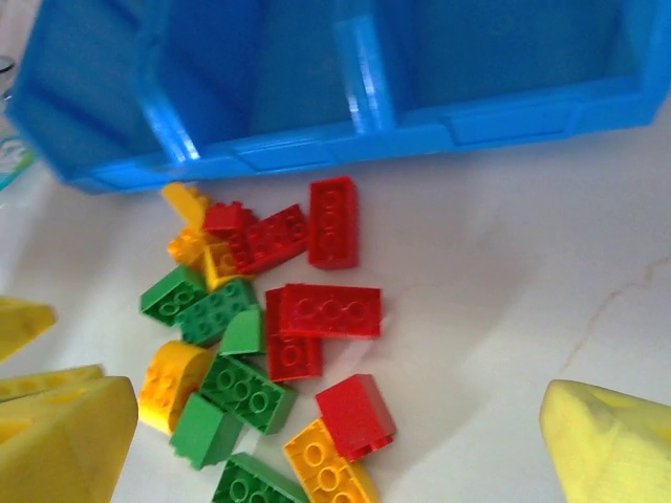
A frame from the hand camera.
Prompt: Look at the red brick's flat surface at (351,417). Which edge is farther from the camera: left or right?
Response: left

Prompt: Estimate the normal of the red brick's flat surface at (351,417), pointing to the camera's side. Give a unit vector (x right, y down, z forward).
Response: [-0.34, -0.28, -0.90]

